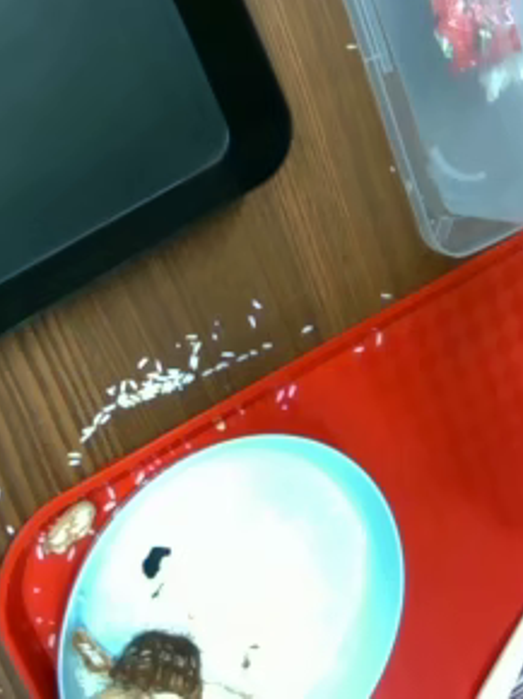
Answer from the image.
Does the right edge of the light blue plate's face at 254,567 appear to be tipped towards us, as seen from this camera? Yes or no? No.
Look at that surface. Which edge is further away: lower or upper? The lower edge.
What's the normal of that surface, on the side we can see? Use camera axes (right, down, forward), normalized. [0.47, 0.17, -0.86]
